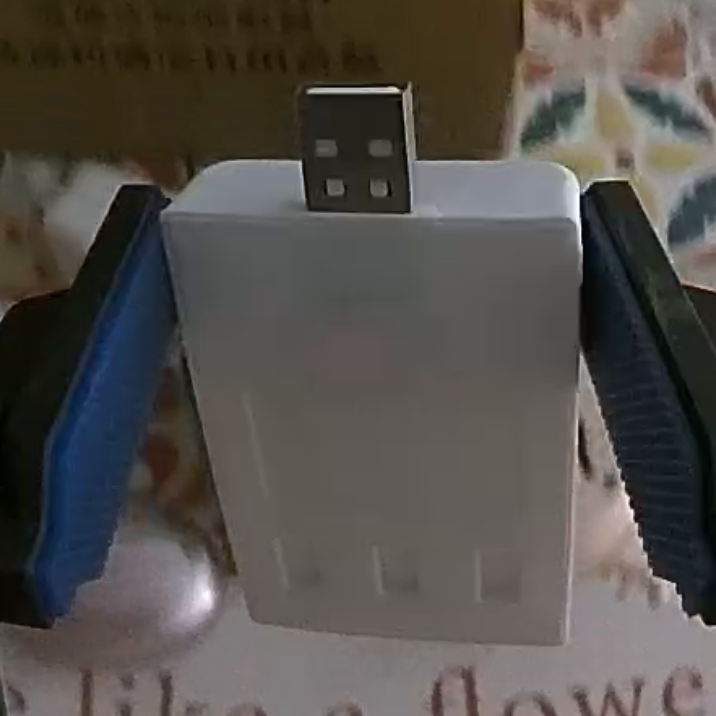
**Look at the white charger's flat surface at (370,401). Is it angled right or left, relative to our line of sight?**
left

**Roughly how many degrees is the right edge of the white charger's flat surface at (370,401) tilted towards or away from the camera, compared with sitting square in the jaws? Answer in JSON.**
{"direction": "towards", "degrees": 10}

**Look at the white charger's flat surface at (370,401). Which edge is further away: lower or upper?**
lower

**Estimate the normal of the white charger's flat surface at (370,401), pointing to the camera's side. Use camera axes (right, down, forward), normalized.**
(-0.18, 0.46, -0.87)

